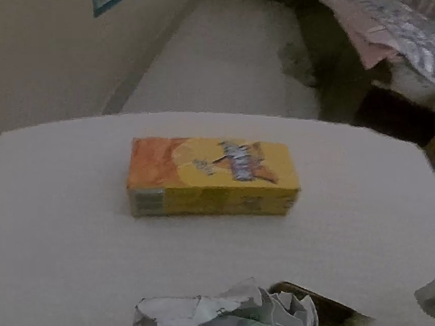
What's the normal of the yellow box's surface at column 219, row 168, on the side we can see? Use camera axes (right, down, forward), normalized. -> x=0.12, y=-0.69, z=-0.71
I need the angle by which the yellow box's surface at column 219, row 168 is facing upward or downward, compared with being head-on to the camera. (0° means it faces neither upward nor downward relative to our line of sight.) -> 43° up
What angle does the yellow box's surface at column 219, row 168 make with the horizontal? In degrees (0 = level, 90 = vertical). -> 1°
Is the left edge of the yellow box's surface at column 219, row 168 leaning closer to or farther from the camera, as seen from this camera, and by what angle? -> 10° closer
